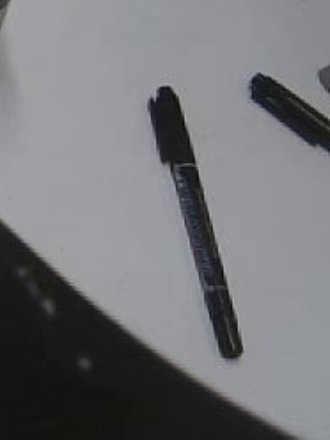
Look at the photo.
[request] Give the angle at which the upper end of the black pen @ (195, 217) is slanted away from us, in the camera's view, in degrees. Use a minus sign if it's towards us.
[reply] 30
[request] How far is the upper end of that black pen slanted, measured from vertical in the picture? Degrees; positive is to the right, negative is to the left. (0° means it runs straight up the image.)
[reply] -16
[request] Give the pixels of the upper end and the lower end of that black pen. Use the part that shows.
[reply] (157, 88) and (235, 357)
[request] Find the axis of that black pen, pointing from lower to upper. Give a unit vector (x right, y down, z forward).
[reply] x=-0.17, y=-0.85, z=0.49
